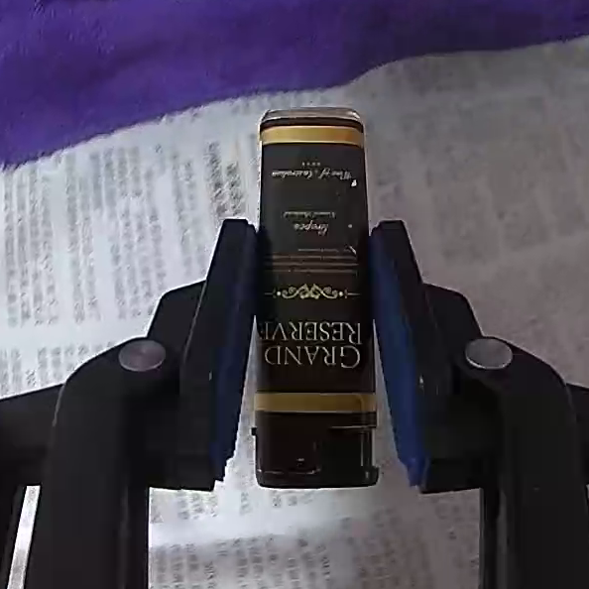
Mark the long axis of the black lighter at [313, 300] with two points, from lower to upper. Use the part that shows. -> [320, 489] and [306, 109]
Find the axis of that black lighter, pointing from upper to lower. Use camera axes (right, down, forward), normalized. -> x=0.03, y=0.99, z=-0.14
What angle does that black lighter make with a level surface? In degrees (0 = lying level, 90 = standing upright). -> 2 degrees
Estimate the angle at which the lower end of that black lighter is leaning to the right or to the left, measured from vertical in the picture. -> right by 2 degrees
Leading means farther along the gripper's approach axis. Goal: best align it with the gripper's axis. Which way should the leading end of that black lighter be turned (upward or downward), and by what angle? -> turn it down by 47 degrees
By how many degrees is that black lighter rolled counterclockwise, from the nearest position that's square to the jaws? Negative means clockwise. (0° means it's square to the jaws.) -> 3
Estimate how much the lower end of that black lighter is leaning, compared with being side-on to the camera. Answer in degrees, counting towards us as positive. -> 8
